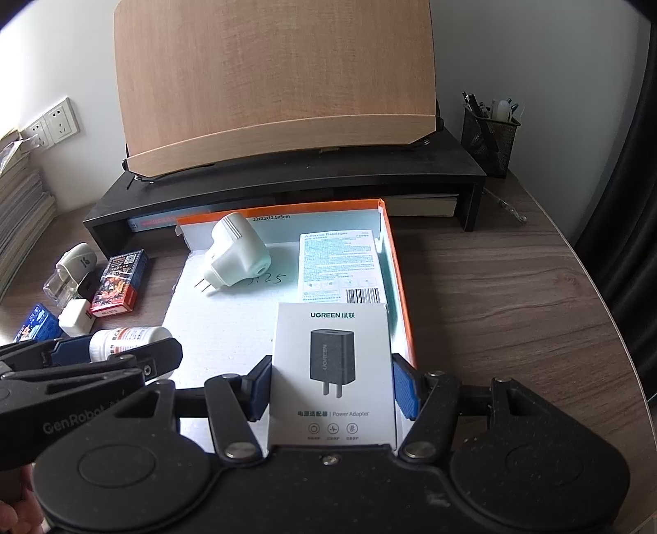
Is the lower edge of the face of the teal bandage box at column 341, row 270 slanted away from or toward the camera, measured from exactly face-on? toward
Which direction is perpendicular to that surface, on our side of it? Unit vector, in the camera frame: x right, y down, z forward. [-0.07, -0.69, -0.72]
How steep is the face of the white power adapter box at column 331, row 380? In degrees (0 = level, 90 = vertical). 8 degrees
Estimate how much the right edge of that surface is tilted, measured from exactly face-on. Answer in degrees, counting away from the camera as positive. 0
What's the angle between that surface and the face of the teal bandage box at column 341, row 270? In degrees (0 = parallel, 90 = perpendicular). 7 degrees
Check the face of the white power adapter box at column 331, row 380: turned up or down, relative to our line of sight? up
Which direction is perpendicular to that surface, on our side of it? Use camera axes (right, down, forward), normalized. [0.00, -0.61, -0.79]
